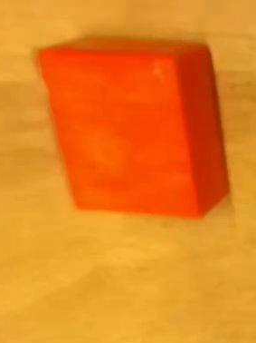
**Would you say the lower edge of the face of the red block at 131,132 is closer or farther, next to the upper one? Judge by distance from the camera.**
farther

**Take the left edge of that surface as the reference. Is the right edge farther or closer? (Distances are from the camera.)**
closer

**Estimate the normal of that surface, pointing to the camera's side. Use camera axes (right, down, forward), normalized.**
[-0.43, 0.33, -0.84]

